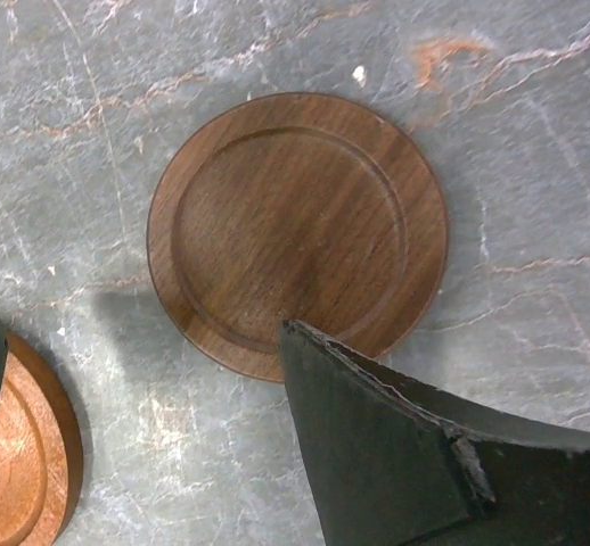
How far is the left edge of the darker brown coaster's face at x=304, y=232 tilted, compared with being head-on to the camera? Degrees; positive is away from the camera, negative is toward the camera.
4
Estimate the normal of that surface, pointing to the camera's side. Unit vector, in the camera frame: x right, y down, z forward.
x=-0.08, y=0.08, z=-0.99
